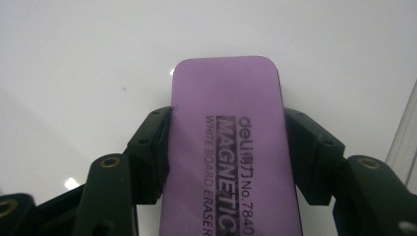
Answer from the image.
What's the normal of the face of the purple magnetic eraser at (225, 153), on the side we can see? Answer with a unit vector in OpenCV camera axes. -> [-0.12, -0.44, -0.89]
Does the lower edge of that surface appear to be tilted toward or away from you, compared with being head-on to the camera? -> Toward.
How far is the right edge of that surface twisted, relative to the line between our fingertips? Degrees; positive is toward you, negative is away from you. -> 7
